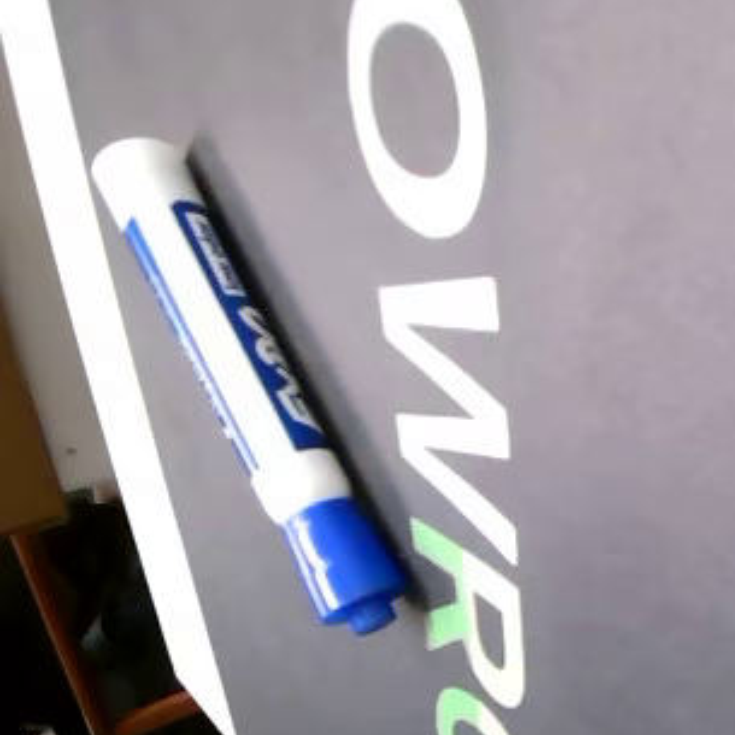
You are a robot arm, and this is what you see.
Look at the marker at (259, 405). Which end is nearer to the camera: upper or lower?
The lower end.

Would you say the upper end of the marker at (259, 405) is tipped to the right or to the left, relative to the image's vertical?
To the left.

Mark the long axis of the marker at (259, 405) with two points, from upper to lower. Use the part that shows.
(121, 140) and (379, 627)

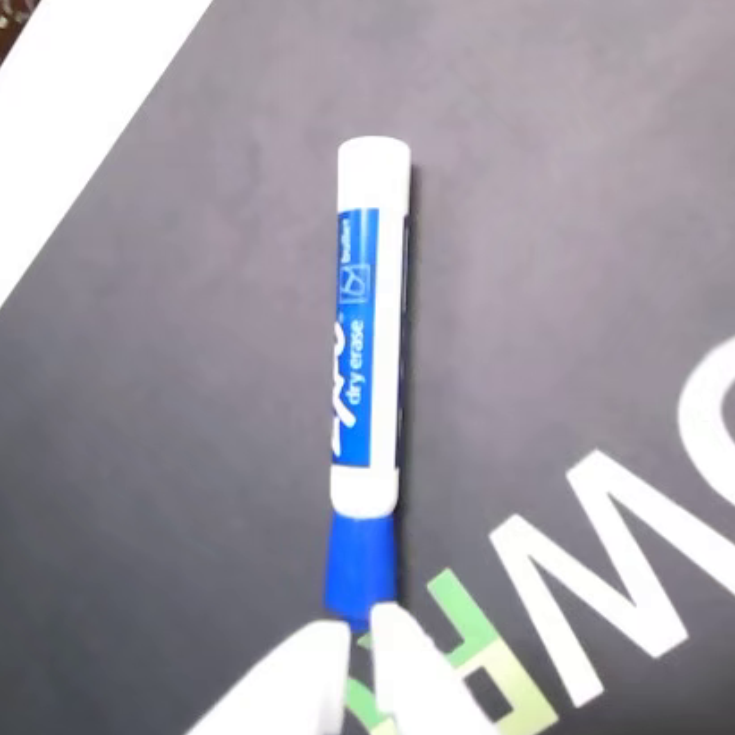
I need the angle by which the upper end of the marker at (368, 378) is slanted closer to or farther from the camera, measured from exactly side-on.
2 deg closer to the camera.

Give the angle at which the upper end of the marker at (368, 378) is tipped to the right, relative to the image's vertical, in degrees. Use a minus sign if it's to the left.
2

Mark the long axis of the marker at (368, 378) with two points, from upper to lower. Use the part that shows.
(376, 136) and (359, 630)

